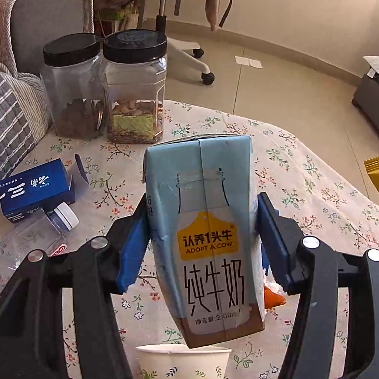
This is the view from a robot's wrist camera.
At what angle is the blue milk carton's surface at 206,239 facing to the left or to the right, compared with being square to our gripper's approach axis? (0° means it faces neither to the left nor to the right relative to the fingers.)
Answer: 8 degrees to the right
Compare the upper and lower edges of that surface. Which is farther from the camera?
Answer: The lower edge
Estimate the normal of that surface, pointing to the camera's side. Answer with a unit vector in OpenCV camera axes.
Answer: x=0.07, y=0.13, z=-0.99
